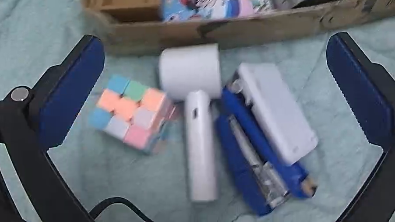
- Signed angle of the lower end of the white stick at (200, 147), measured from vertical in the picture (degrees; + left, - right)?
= -4
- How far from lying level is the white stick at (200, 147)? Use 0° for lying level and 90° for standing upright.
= 5 degrees.
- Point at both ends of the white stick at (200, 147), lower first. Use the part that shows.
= (204, 202) and (196, 90)
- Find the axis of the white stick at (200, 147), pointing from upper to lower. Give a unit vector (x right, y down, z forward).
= (0.05, 0.99, -0.14)
